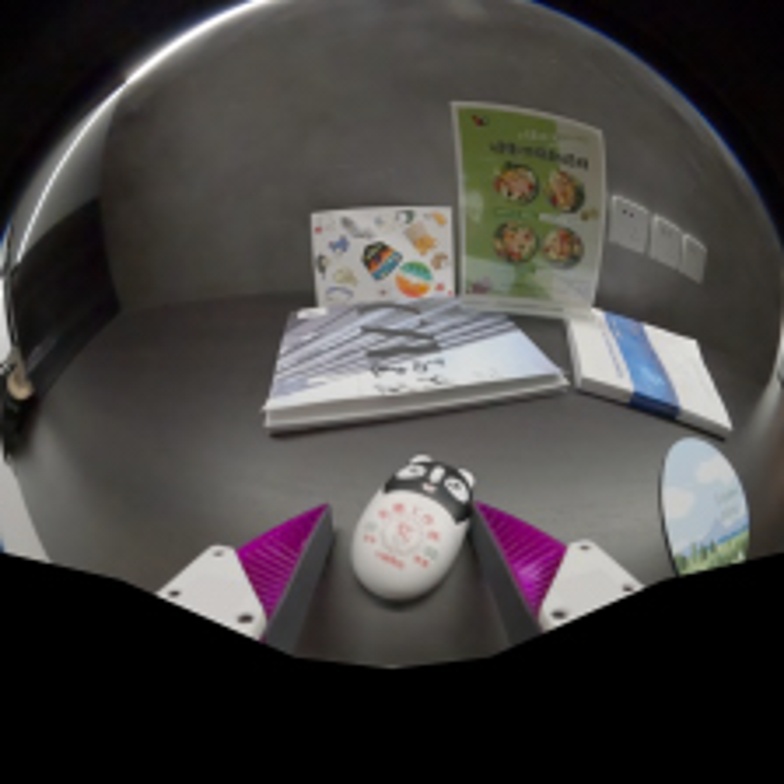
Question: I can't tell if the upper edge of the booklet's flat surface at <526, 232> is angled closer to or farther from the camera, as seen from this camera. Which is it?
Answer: Closer

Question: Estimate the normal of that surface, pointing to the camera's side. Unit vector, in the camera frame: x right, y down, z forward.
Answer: x=-0.16, y=0.63, z=-0.76

